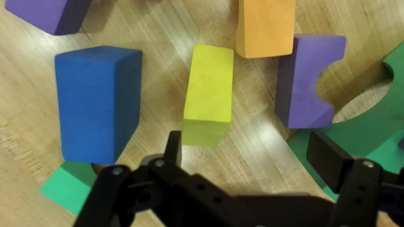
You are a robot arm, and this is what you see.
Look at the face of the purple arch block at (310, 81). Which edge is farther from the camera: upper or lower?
lower
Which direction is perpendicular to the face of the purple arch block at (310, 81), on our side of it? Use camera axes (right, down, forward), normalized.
[0.00, 0.33, -0.94]
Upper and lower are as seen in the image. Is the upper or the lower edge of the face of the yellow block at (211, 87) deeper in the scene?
upper
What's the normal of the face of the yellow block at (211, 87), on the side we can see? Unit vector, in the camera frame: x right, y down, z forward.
[0.09, -0.40, -0.91]
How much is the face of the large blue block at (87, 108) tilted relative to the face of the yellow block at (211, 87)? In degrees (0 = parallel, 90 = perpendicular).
43°
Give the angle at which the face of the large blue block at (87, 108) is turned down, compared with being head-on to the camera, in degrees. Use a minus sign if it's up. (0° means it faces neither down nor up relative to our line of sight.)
20
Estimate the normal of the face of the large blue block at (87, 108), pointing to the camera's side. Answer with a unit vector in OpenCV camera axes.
[0.01, 0.33, -0.94]
